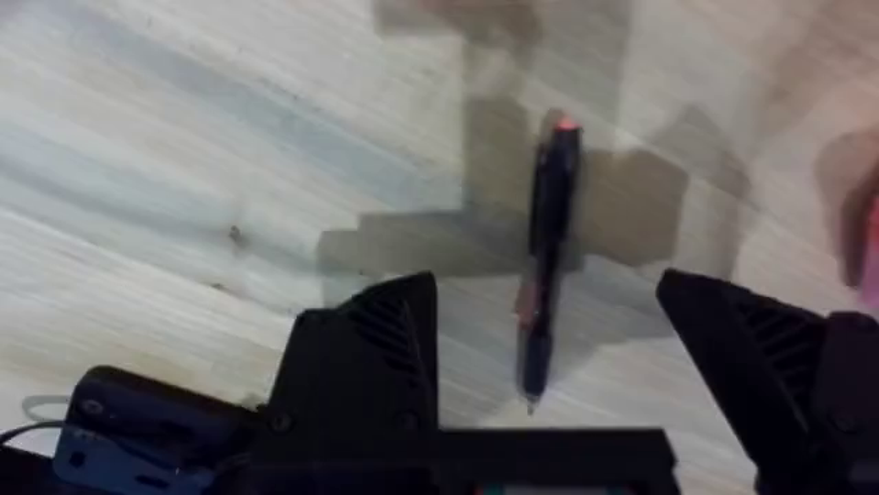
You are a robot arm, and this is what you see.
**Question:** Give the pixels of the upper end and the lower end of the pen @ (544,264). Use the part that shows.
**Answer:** (562,117) and (527,412)

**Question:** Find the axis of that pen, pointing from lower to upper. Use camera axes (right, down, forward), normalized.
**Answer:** (0.00, -0.89, -0.46)

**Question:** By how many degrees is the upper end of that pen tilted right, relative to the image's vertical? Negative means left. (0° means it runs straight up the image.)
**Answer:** 7

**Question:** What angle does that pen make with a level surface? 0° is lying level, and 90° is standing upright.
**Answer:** 1°

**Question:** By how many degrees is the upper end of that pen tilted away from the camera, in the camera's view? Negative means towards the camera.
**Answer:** -31

